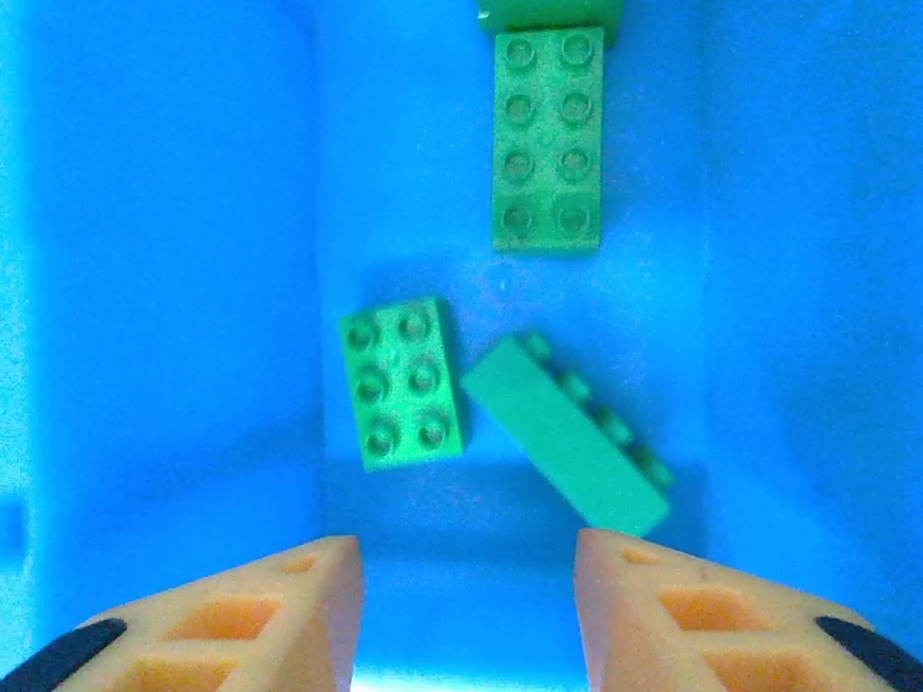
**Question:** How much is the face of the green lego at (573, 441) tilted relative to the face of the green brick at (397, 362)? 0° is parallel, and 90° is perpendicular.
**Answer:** 3°

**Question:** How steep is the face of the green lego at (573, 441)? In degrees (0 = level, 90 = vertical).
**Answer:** 2°

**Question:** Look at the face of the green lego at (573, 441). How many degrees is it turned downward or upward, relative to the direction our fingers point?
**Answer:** up by 23°

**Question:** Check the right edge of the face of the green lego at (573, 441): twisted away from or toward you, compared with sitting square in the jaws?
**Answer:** toward

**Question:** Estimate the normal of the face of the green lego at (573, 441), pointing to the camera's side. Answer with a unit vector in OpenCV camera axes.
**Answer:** (-0.20, 0.05, -0.98)

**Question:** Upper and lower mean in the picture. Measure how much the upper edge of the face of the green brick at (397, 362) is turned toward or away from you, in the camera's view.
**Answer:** toward by 2°

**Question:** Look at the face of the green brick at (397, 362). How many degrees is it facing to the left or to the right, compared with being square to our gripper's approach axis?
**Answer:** left by 9°

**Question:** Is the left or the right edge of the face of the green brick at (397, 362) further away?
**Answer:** left

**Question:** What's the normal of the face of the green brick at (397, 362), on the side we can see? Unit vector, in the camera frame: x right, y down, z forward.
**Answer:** (-0.16, 0.01, -0.99)

